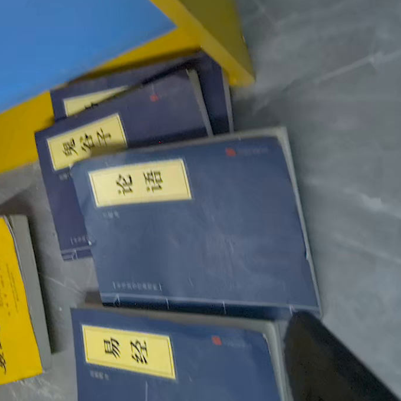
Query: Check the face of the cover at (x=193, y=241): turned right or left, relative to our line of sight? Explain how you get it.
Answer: Normal (right, down, forward): x=-0.35, y=0.28, z=-0.89
Result: left
